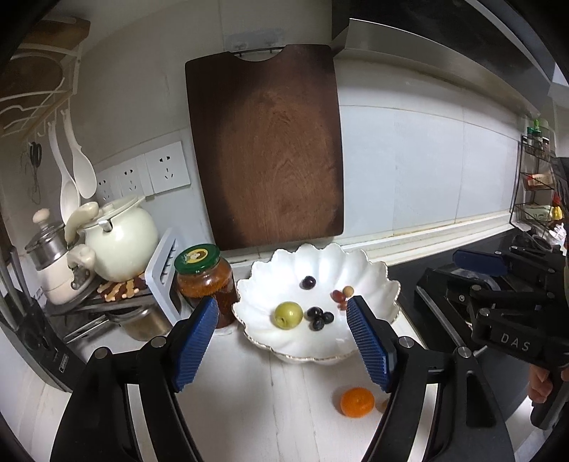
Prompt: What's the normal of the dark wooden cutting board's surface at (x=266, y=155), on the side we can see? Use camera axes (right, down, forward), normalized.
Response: x=0.10, y=0.42, z=-0.90

